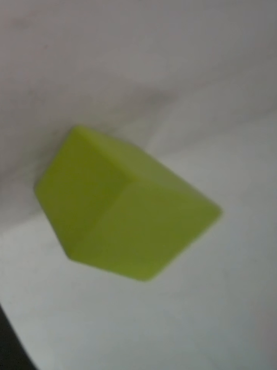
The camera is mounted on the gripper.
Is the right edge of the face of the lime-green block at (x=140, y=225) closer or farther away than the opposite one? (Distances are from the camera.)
Farther away.
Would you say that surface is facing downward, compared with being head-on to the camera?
Yep.
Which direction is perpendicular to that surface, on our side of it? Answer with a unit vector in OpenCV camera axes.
(0.51, 0.55, -0.66)
